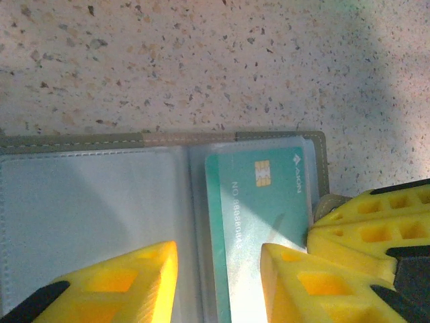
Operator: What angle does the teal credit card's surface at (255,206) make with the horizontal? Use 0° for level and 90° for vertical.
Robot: 3 degrees
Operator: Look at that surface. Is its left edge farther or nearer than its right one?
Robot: nearer
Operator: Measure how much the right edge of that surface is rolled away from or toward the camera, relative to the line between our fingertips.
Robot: away by 30 degrees
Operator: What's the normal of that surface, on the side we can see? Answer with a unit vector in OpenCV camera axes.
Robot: (0.48, 0.02, -0.87)
